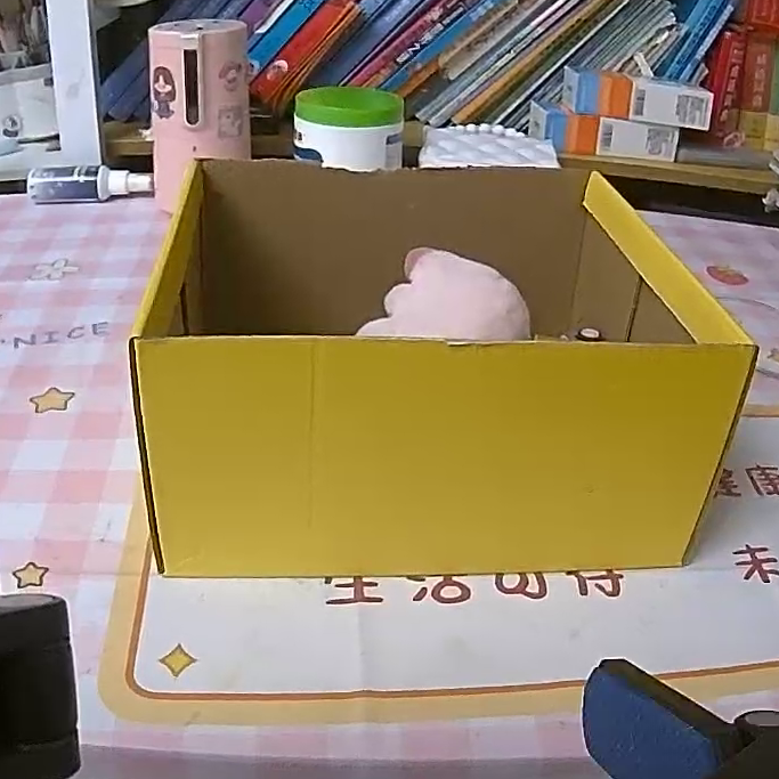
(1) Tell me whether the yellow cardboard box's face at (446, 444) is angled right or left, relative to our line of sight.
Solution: Right.
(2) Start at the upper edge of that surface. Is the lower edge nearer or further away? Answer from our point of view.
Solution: Further away.
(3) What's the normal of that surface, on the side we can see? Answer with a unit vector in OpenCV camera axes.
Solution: x=0.10, y=0.55, z=-0.83
